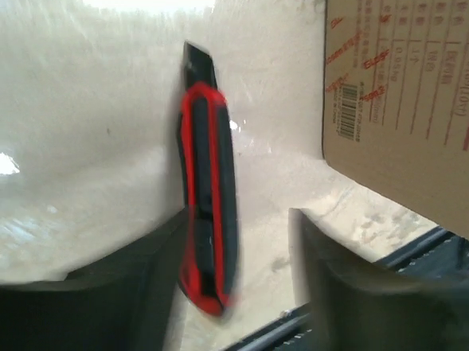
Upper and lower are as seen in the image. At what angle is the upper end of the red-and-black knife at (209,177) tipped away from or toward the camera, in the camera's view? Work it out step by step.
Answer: Ends: upper (196,43); lower (224,315)
Axis, lower to upper (right, down, forward): (-0.10, -0.99, -0.11)
Result: toward the camera by 8 deg
